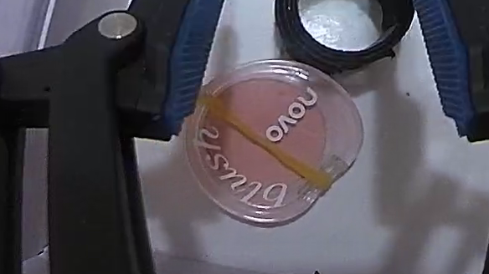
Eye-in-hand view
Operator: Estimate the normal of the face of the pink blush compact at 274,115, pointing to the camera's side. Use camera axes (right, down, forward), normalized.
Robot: (-0.05, 0.17, -0.98)
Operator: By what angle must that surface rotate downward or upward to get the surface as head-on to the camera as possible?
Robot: Turn it 8° up.
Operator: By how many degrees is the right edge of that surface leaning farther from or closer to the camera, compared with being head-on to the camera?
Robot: 0°.
